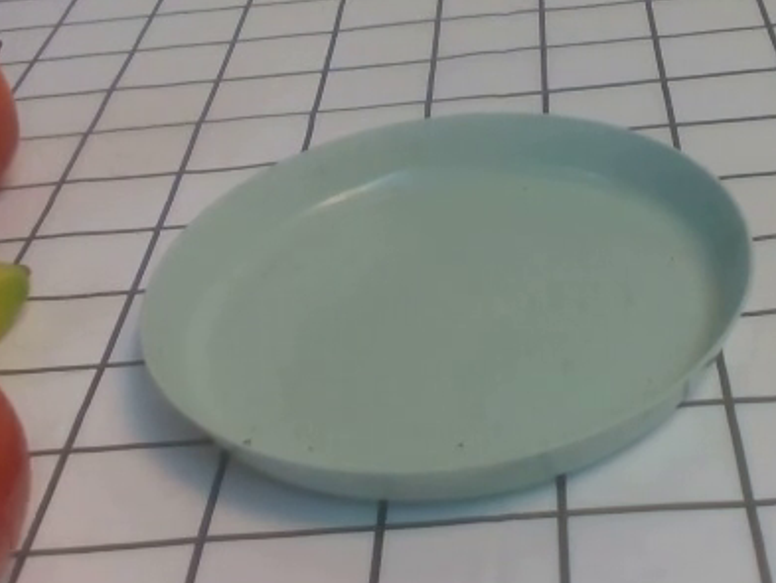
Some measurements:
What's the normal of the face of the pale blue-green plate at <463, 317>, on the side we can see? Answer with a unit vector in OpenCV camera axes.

x=-0.14, y=-0.81, z=-0.57

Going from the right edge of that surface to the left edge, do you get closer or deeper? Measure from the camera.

Deeper.

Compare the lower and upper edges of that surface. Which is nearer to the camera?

Lower.

